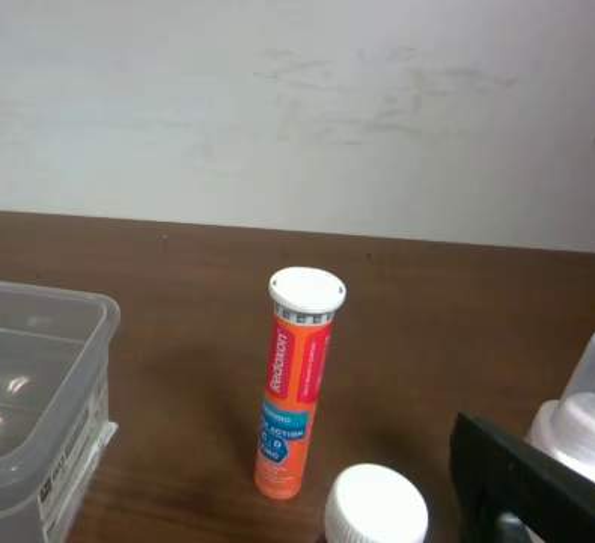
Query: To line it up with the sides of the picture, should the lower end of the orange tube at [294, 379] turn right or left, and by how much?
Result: turn it right by 8°
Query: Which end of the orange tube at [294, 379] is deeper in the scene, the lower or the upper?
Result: lower
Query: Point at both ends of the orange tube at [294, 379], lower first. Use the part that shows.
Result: [276, 499] and [309, 267]
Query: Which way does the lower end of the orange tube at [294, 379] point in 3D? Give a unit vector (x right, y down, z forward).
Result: [-0.10, 0.85, 0.51]
